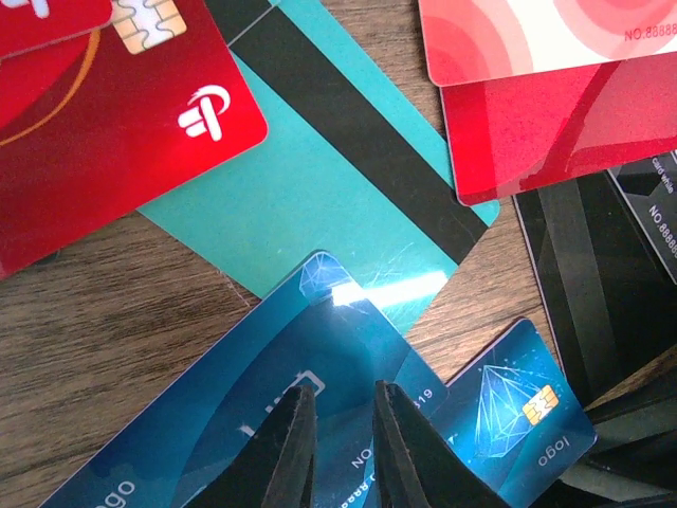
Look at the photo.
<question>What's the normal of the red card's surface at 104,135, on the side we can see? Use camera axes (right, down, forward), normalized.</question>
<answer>(0.29, 0.20, -0.94)</answer>
